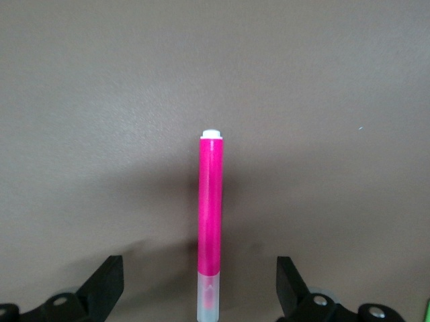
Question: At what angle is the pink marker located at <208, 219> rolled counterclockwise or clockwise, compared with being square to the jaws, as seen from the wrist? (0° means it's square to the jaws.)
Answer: 2 deg clockwise

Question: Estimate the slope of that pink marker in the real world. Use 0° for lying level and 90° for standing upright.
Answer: 0 deg

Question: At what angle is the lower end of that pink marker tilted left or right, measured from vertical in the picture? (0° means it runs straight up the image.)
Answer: 1 deg left

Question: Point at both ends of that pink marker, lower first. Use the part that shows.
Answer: <207, 321> and <210, 129>

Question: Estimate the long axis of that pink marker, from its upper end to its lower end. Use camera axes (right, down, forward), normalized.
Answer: (-0.02, 1.00, 0.06)

